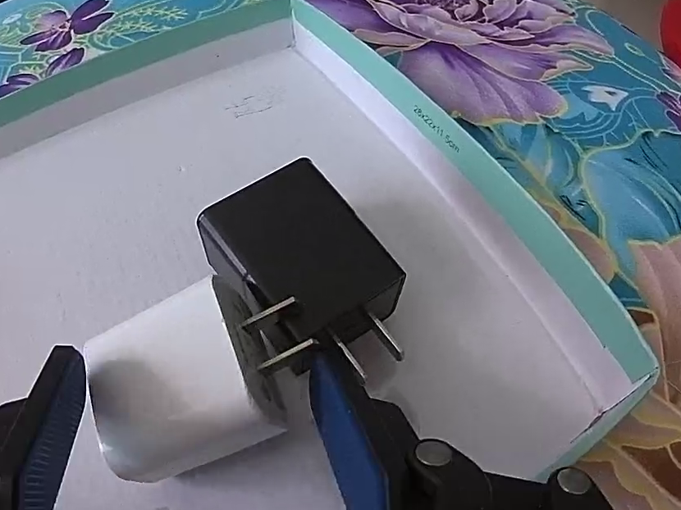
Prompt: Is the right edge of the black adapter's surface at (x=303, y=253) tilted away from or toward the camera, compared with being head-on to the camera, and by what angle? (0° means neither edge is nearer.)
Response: Away by 2°.

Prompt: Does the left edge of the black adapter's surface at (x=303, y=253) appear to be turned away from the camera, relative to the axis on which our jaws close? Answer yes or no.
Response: Yes.

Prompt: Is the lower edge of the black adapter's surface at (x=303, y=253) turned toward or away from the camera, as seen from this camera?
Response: Toward.

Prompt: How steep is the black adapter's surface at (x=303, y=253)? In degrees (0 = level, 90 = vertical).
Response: 5°.

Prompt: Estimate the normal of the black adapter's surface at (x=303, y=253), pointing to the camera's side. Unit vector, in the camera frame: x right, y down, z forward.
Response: (0.09, -0.51, -0.85)

